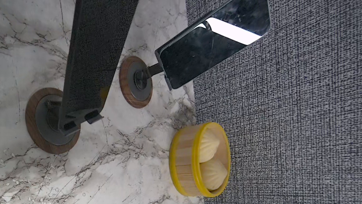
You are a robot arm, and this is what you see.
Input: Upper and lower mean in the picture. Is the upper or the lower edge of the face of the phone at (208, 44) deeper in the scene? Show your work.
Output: Normal (right, down, forward): [0.21, 0.36, -0.91]
Result: the lower edge
